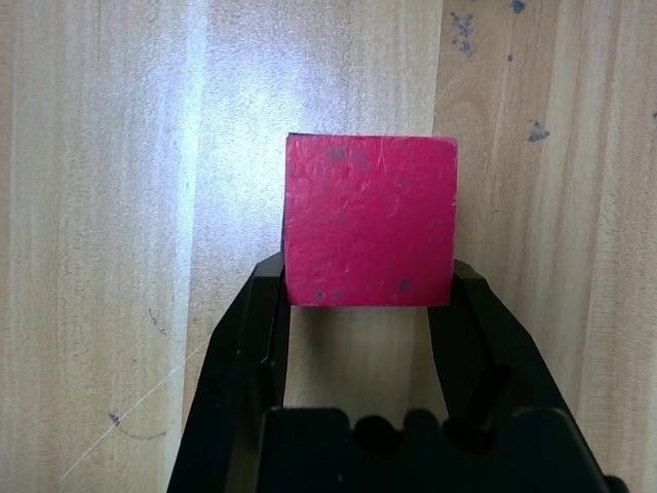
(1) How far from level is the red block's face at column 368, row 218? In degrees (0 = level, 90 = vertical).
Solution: 6 degrees.
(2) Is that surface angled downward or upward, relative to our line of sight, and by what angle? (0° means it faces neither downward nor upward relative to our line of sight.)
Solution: 2 degrees down.
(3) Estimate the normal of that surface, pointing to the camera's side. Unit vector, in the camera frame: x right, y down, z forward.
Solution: (0.01, 0.11, -0.99)
